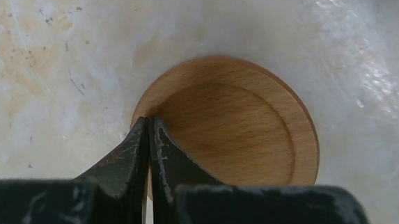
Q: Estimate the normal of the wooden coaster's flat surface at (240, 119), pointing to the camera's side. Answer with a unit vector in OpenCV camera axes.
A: x=-0.19, y=0.29, z=-0.94
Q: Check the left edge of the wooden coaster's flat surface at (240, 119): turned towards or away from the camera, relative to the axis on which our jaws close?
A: away from the camera
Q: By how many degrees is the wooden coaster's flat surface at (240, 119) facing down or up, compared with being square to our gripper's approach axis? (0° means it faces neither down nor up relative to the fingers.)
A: up by 38°
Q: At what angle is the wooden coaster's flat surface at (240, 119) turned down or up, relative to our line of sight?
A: down by 18°
